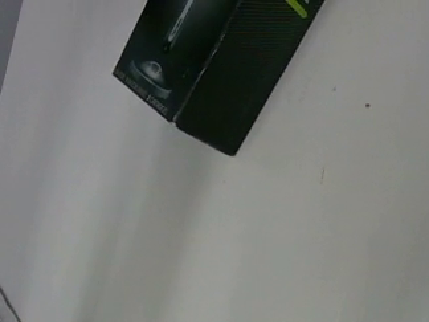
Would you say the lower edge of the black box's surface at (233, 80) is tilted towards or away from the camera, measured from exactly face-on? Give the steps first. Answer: Normal (right, down, forward): x=0.47, y=0.37, z=-0.81
Result: Away from the camera
